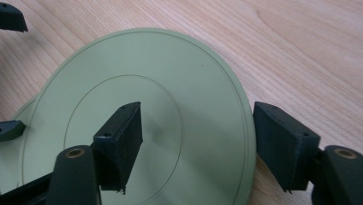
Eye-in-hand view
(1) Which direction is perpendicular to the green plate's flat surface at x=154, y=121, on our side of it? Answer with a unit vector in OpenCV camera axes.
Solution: [-0.21, -0.25, -0.95]
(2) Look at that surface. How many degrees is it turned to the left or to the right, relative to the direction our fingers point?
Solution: 15° left
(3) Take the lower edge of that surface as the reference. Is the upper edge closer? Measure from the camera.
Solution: no
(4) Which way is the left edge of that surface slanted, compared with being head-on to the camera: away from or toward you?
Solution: away
